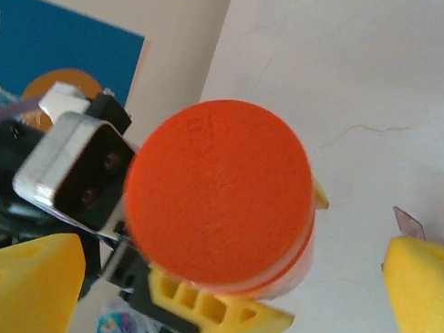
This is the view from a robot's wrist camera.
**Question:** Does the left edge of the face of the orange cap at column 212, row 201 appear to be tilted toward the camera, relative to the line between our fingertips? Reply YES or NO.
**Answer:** NO

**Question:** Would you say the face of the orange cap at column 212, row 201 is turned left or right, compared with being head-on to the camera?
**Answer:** left

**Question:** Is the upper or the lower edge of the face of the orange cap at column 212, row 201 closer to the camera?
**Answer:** lower

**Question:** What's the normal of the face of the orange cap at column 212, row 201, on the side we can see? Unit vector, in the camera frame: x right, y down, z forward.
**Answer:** (-0.21, -0.31, -0.93)

